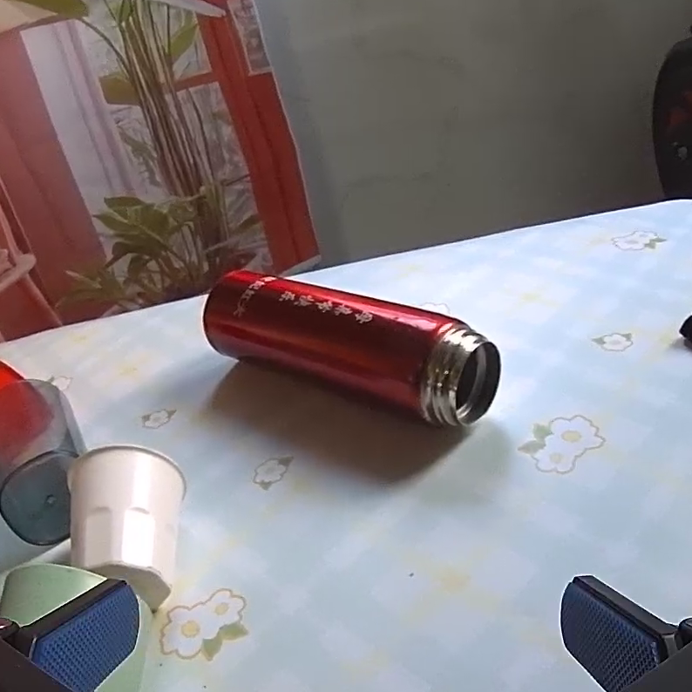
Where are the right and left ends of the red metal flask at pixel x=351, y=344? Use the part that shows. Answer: x=495, y=392 and x=207, y=299
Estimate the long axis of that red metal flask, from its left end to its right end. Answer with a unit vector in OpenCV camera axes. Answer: [0.75, 0.25, -0.62]
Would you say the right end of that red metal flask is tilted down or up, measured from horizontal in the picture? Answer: Down
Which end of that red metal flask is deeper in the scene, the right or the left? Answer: The left end
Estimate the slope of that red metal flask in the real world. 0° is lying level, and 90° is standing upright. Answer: 2°
